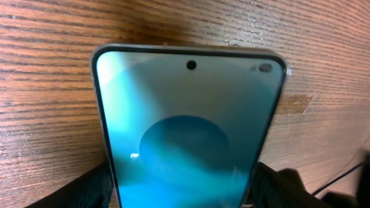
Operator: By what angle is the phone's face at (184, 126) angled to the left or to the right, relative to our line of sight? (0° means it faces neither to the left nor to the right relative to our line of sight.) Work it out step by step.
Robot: Normal (right, down, forward): (0.05, 0.48, -0.88)
Result: 3° to the right
